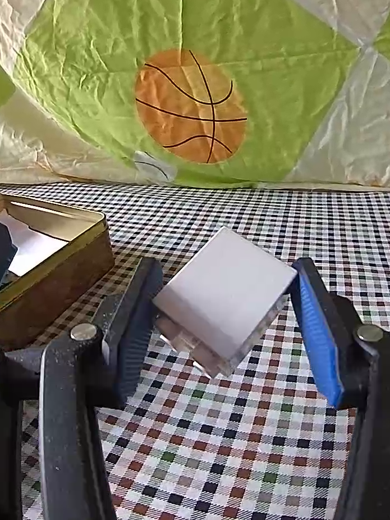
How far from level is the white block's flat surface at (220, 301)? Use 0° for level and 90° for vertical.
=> 31°
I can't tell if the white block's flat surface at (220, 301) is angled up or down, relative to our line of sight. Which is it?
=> up
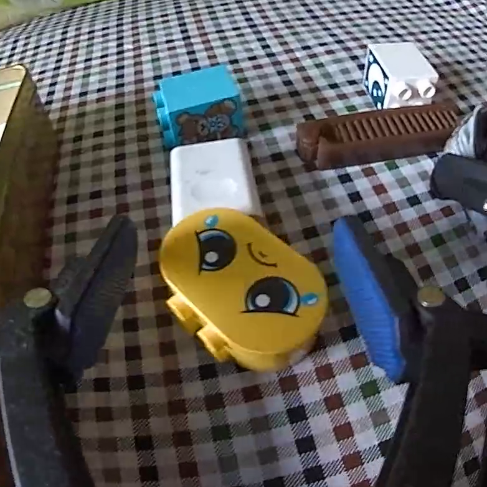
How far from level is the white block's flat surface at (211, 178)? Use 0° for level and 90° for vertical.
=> 2°
